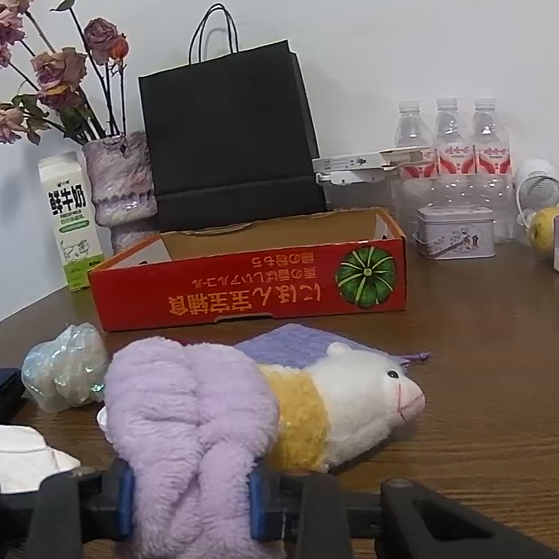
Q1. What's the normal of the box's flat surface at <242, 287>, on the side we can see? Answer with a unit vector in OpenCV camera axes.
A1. (-0.10, 0.32, -0.94)

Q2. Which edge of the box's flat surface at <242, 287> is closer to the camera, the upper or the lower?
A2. Upper.

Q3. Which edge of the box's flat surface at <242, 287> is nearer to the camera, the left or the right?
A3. Right.

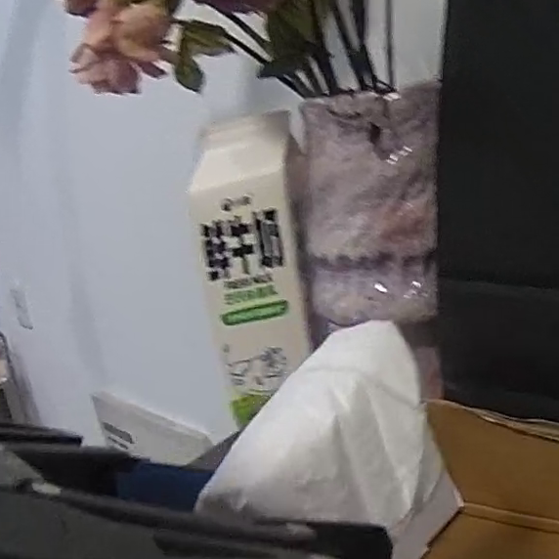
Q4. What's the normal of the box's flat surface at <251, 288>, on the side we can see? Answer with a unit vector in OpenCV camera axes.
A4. (-0.23, 0.25, -0.94)

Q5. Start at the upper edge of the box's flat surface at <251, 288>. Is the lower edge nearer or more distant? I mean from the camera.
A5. More distant.

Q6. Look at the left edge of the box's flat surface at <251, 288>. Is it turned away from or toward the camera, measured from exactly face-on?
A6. Away.

